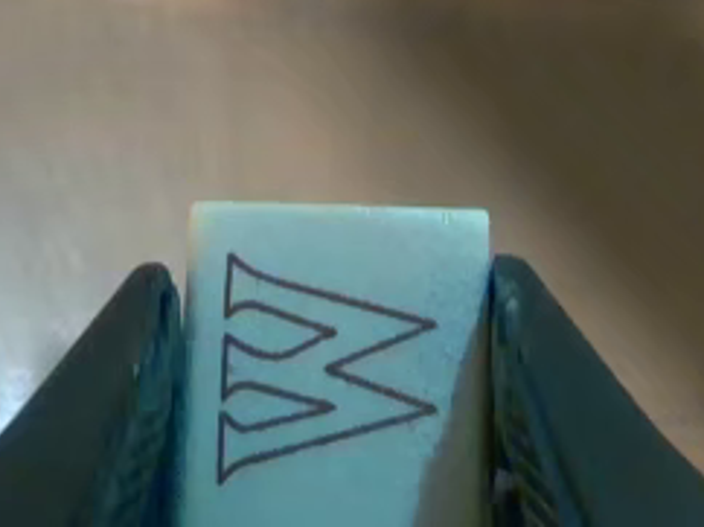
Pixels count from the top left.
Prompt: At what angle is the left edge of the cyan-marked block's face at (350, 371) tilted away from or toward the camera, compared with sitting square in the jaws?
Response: 2 degrees toward

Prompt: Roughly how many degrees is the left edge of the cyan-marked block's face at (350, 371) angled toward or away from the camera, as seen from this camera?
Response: 3 degrees toward

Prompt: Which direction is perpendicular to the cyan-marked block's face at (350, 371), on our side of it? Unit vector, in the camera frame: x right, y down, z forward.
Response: (0.06, -0.11, -0.99)

